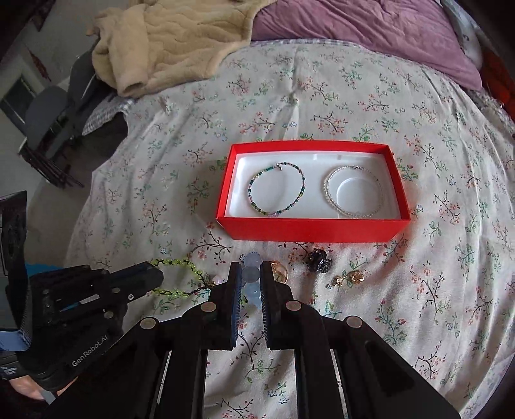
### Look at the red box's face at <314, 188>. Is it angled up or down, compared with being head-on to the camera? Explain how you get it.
Normal (right, down, forward): [-0.17, -0.38, -0.91]
Result: up

